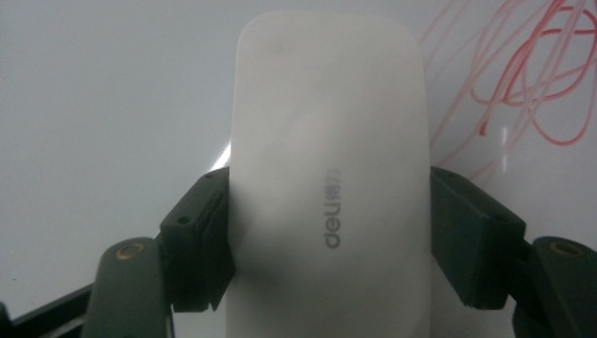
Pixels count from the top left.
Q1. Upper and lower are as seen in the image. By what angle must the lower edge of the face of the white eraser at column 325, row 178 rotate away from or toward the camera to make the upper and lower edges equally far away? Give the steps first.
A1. Normal (right, down, forward): (0.03, -0.14, -0.99)
Result: Turn it away from the camera by 7 deg

